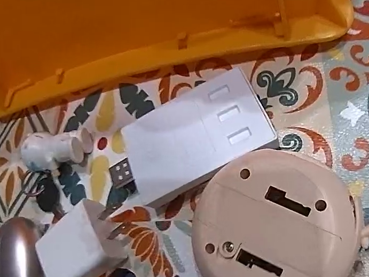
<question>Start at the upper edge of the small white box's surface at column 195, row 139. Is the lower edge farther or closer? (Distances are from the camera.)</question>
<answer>closer</answer>
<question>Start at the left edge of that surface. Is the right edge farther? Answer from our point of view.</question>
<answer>no</answer>
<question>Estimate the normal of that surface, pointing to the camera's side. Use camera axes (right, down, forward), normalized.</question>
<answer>[-0.36, -0.36, -0.86]</answer>
